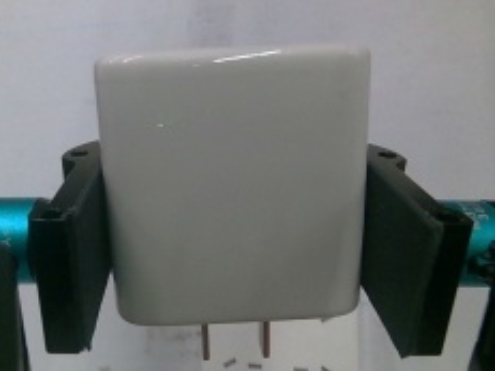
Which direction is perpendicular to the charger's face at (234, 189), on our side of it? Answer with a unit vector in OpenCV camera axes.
[0.12, 0.32, -0.94]
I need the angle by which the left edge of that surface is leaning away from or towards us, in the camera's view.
6° towards
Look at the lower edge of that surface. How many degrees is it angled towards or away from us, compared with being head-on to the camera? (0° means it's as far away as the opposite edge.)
19° away
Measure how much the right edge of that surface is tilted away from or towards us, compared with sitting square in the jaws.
0°
